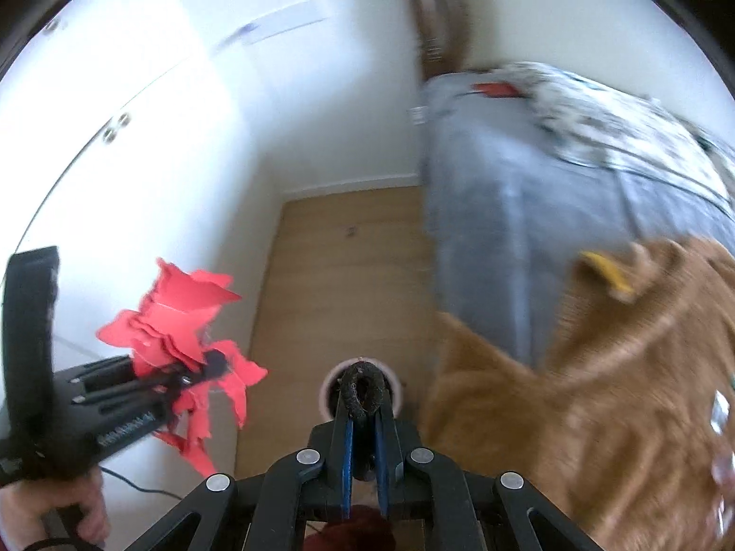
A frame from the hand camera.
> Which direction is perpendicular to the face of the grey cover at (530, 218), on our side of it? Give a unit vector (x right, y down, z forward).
[-0.22, -0.52, -0.82]
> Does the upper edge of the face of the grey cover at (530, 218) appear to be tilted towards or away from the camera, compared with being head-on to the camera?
Away.
